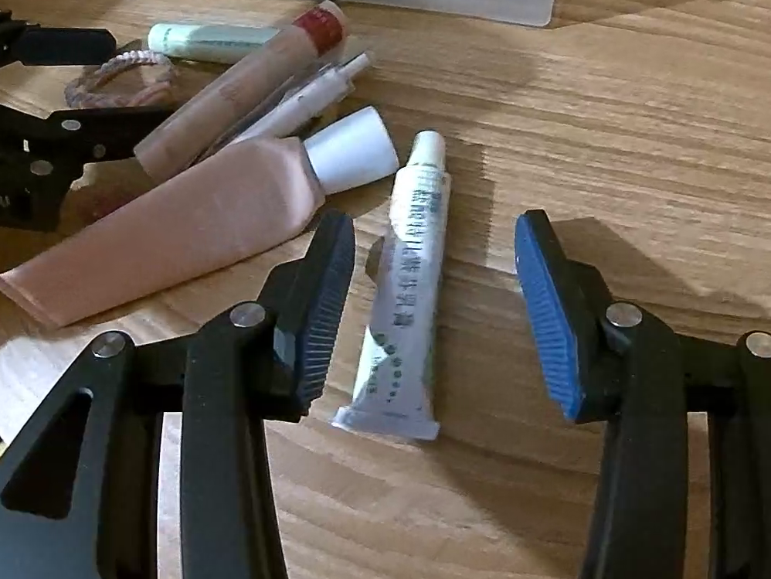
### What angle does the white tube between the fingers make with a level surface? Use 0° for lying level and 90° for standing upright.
2°

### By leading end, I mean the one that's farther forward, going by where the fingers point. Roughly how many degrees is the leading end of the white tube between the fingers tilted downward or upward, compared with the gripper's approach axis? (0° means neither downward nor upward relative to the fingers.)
upward by 40°

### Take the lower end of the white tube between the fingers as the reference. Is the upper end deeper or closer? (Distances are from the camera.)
deeper

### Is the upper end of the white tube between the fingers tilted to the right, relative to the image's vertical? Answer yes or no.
yes

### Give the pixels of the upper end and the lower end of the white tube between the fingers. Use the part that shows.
column 430, row 131 and column 386, row 437

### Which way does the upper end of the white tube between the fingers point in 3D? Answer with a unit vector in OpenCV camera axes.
(0.16, -0.96, 0.22)

